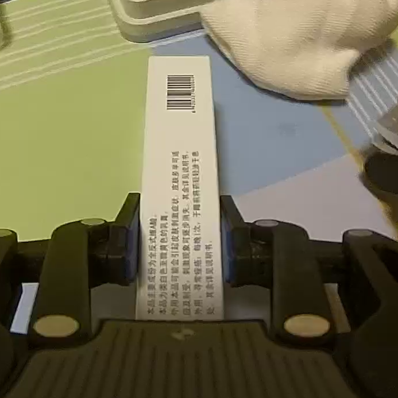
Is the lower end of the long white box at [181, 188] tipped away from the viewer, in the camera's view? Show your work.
Ends: lower [183, 320]; upper [180, 56]
Axis, upper to lower (right, down, forward): [0.03, 0.92, -0.39]
Result: No.
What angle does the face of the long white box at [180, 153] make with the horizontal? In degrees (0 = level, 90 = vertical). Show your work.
Normal (right, down, forward): [0.04, -0.41, -0.91]
Up: [0.07, -0.34, -0.94]
Result: 5°.
